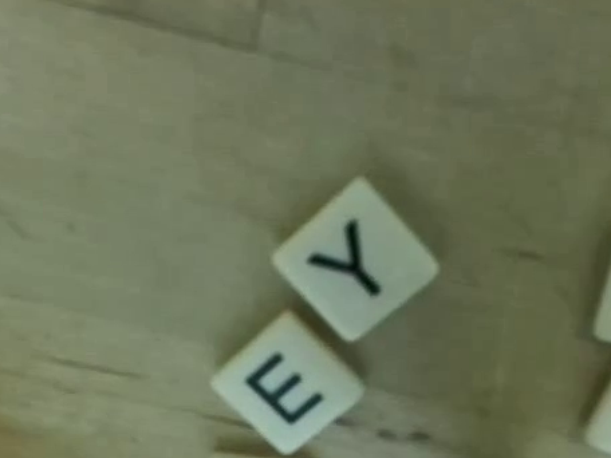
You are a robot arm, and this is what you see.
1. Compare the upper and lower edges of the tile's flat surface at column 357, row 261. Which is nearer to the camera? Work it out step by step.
Normal (right, down, forward): [-0.11, 0.27, -0.96]
Result: The upper edge
